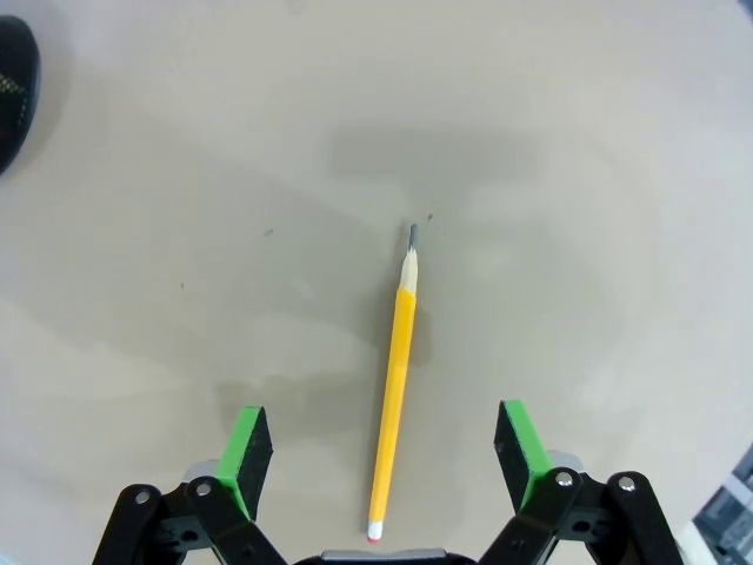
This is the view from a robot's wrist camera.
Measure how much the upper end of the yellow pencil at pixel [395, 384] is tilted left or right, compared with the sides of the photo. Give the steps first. Ends: upper [415, 225]; lower [372, 543]
Result: 8 degrees right
